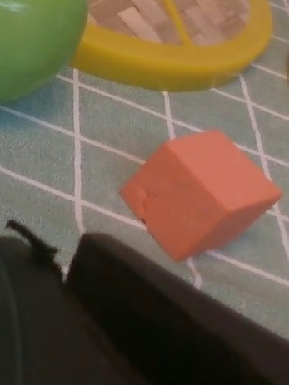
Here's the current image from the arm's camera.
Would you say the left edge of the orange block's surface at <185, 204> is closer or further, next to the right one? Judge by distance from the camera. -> Further
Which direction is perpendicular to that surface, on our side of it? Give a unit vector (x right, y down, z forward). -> (-0.59, 0.22, -0.78)
